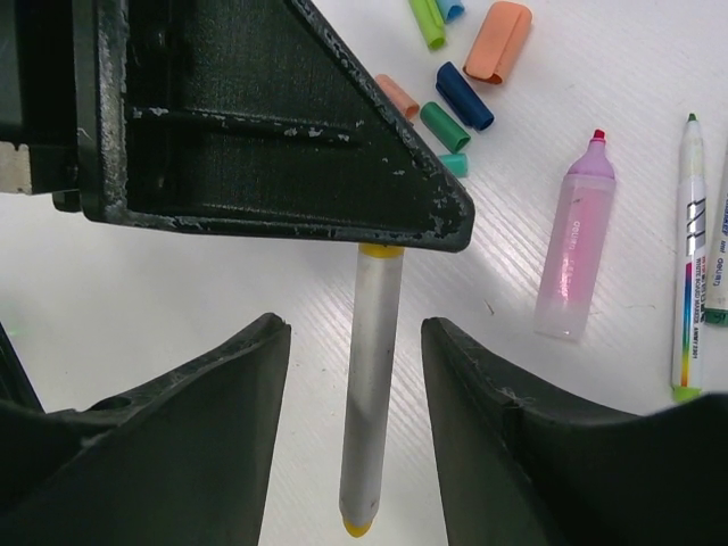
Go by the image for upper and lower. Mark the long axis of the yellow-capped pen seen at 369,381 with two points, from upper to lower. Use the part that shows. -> 380,245 and 357,537
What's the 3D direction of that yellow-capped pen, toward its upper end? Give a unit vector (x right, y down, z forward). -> x=0.07, y=-0.96, z=-0.29
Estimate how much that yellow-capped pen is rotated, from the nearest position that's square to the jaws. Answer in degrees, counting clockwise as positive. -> 4
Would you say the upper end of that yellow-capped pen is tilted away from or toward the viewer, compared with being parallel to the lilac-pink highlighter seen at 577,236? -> Toward.
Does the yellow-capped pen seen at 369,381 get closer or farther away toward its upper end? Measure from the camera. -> Closer.
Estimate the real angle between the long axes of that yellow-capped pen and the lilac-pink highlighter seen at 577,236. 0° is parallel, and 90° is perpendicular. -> 21 degrees.
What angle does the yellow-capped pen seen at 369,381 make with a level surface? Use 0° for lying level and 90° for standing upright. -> 19 degrees.
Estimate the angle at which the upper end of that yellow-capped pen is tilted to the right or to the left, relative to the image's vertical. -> Right by 5 degrees.
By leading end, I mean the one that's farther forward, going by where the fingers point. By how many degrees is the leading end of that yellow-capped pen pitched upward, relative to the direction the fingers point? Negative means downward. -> 57
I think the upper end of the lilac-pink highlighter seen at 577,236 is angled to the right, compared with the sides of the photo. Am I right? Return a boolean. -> True
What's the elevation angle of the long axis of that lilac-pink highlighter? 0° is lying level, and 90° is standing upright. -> 1 degree.
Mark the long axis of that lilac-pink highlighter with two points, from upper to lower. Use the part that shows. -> 600,130 and 555,336
